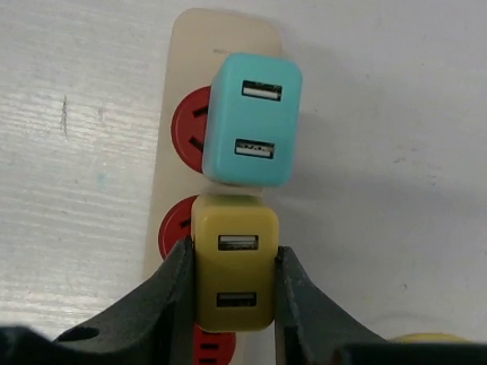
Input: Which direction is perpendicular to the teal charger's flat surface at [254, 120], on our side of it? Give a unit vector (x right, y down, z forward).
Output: x=0.06, y=0.03, z=-1.00
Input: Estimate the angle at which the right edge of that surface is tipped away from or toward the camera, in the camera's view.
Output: Away by 5 degrees
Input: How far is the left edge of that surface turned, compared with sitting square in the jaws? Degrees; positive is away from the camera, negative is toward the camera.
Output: -6
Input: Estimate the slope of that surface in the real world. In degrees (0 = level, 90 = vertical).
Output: 2 degrees
